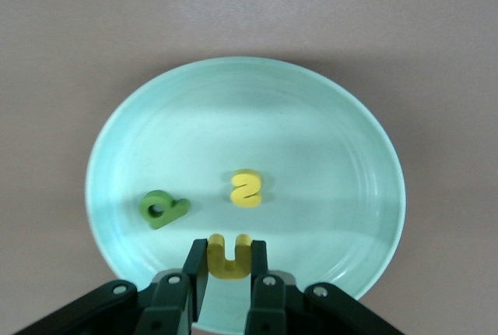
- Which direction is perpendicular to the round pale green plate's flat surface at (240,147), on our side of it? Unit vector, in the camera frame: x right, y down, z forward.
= (-0.06, 0.41, -0.91)
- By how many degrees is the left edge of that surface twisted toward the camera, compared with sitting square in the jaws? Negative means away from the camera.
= -4
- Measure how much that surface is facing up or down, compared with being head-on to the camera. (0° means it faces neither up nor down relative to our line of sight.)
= 20 degrees down
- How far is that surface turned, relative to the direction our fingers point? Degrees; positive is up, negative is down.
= -14
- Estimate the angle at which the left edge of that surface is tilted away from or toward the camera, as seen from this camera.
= 5 degrees away
